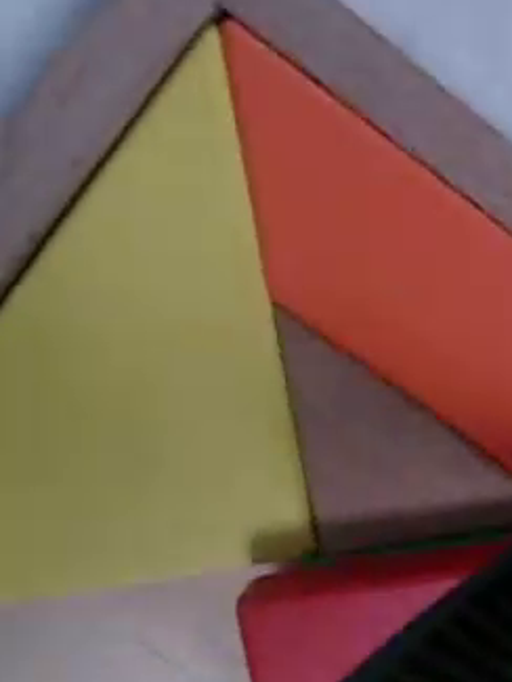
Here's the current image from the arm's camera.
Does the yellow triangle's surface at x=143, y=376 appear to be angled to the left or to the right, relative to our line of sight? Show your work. Normal (right, down, forward): (-0.20, 0.21, -0.96)
Result: to the left
